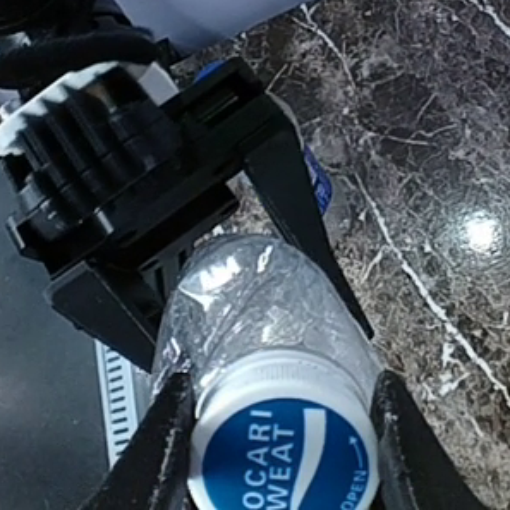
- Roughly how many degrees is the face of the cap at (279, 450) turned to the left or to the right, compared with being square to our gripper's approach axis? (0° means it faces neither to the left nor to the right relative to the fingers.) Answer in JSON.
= {"direction": "right", "degrees": 3}
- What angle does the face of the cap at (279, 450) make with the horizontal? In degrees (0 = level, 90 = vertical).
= 32°
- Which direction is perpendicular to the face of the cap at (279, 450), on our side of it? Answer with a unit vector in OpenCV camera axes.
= (-0.01, 0.00, -1.00)
